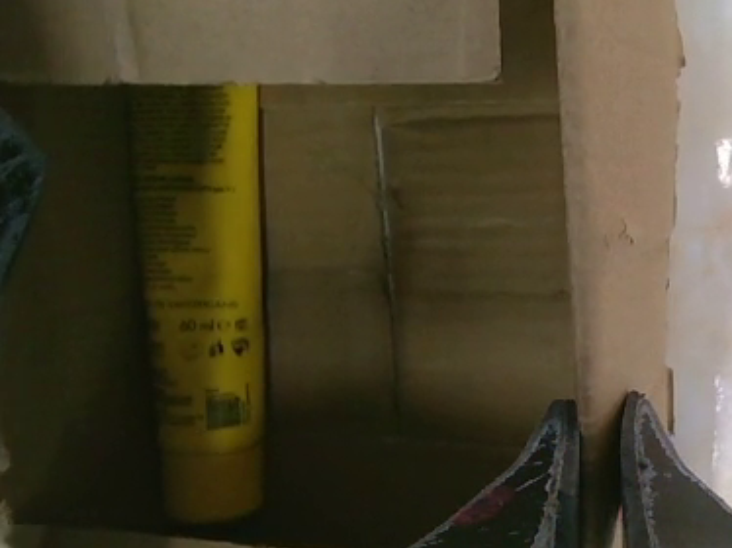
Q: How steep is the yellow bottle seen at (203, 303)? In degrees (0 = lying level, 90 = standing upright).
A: 5 degrees
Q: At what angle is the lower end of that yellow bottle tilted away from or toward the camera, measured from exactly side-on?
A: 5 degrees away from the camera
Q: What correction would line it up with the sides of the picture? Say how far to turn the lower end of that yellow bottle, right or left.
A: turn it 4 degrees left
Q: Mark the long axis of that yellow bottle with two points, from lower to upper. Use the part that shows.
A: (221, 521) and (187, 81)
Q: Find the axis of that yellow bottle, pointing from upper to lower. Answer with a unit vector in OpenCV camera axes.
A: (0.04, 1.00, 0.06)
